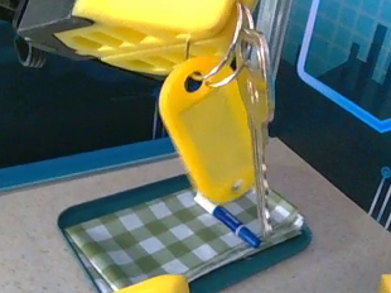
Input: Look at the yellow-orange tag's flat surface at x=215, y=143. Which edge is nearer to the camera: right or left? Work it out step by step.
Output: Normal (right, down, forward): x=0.42, y=0.47, z=-0.77
Result: the left edge
